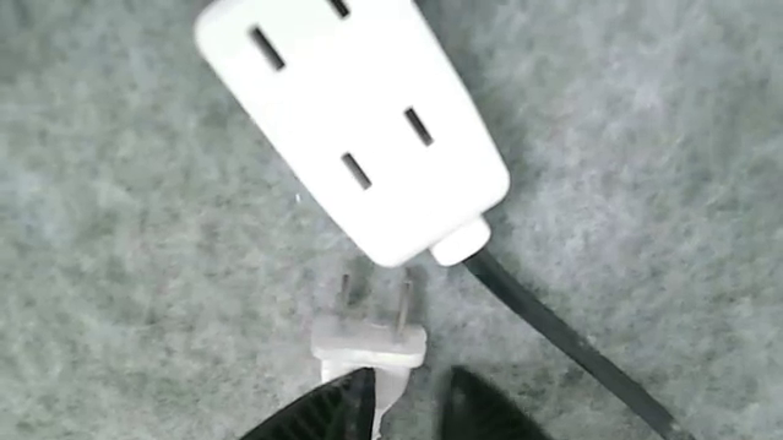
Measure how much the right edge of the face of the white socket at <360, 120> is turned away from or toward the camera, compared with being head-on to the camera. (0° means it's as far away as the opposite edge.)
toward by 4 deg
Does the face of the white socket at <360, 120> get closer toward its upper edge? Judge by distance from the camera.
yes
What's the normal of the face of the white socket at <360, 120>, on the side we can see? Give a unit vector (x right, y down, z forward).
[-0.03, 0.32, -0.95]
